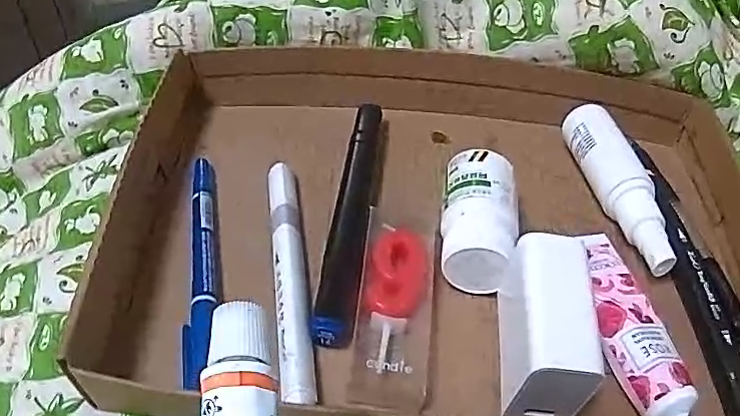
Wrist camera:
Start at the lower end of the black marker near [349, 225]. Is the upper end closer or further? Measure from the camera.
Further.

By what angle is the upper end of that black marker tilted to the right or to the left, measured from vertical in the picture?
10 degrees right.

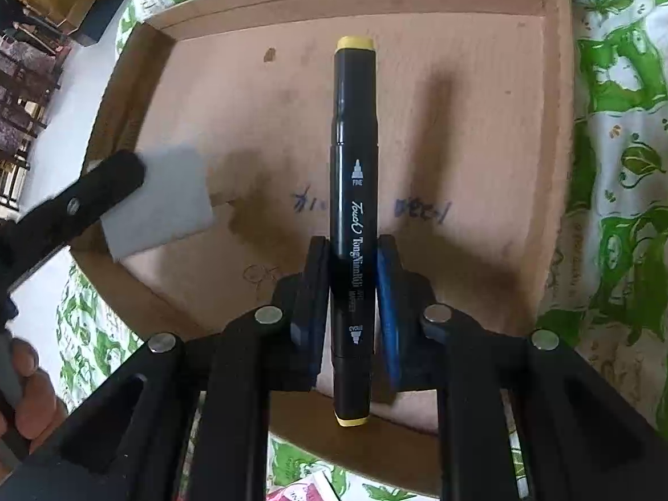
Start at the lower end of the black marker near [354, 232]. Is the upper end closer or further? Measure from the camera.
Closer.

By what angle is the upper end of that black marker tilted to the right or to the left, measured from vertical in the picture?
1 degree right.

